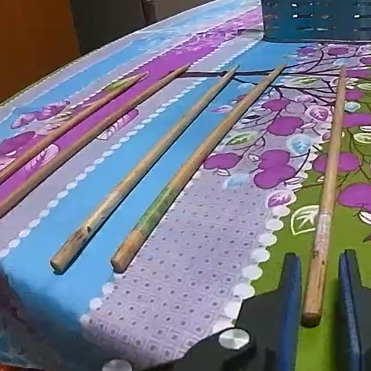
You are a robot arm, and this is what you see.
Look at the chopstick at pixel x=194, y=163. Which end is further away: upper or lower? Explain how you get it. Ends: lower x=112, y=269; upper x=283, y=63
Axis, upper to lower (right, down, forward): (-0.47, 0.59, -0.65)
Result: The upper end
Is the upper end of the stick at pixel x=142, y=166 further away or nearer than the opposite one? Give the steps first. Ends: upper x=239, y=69; lower x=55, y=272
Axis, lower to upper (right, down, forward): (0.44, -0.58, 0.69)
Result: Further away
